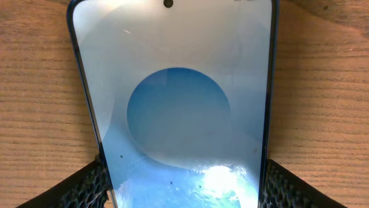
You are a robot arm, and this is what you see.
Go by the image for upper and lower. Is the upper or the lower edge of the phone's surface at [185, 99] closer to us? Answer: Upper
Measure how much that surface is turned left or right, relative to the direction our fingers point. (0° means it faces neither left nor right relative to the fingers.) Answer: Left by 1°
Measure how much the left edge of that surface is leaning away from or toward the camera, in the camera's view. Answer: Away by 1°
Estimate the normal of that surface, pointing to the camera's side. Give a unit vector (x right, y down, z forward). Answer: (-0.03, 0.28, -0.96)
